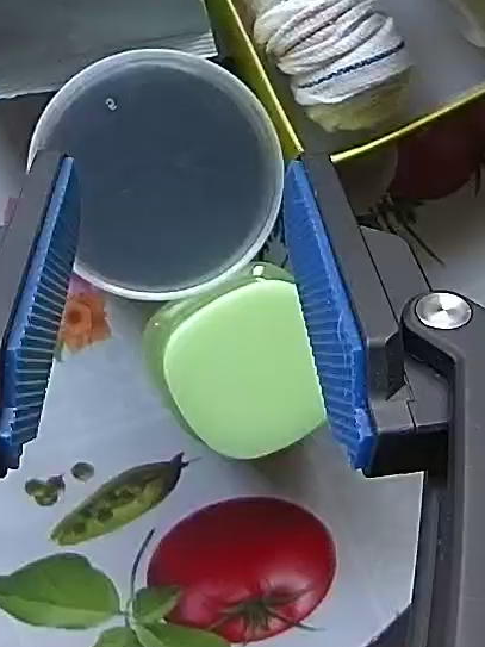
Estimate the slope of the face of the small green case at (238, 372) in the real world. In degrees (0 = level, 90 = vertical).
2 deg.
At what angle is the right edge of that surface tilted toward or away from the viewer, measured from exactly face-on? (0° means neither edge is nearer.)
Away from the viewer by 8 deg.
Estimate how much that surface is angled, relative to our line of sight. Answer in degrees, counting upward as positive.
-9
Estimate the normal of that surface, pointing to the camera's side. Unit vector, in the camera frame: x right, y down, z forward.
(0.14, 0.09, -0.99)
